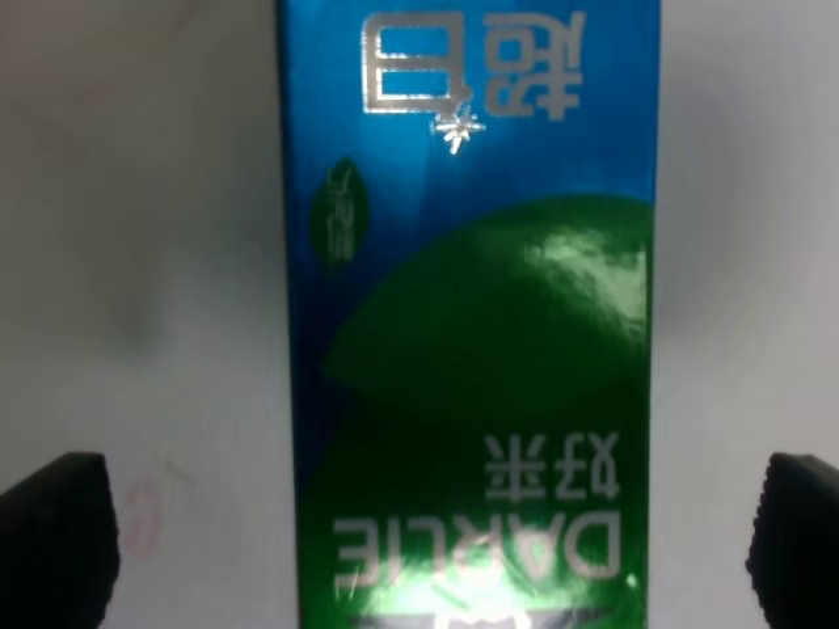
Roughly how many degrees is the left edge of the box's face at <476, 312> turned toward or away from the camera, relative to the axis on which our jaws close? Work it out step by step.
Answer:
Normal (right, down, forward): (0.03, 0.16, -0.99)
Line between the fingertips: (1.00, 0.01, 0.03)
Result: 0 degrees
